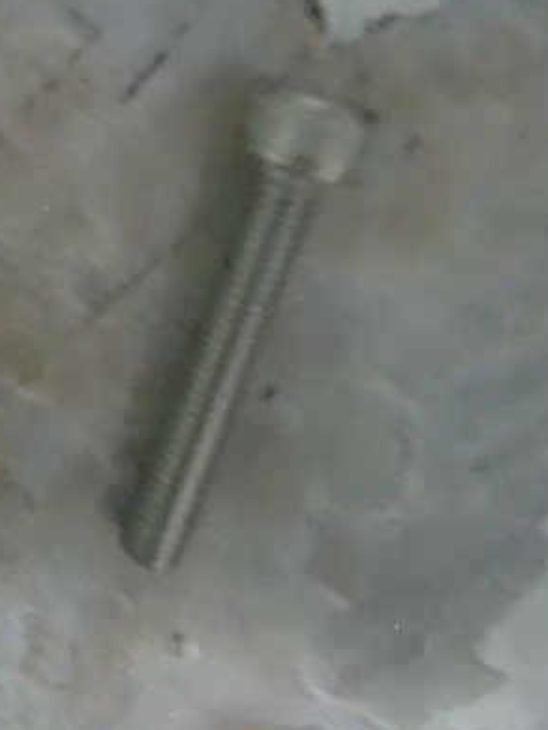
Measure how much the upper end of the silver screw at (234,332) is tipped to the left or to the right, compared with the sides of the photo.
To the right by 22 degrees.
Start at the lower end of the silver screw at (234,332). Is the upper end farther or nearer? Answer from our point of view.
Nearer.
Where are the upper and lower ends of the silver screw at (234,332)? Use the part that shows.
(326,98) and (142,564)
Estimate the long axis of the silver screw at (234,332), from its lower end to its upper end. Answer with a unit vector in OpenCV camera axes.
x=0.39, y=-0.90, z=-0.19
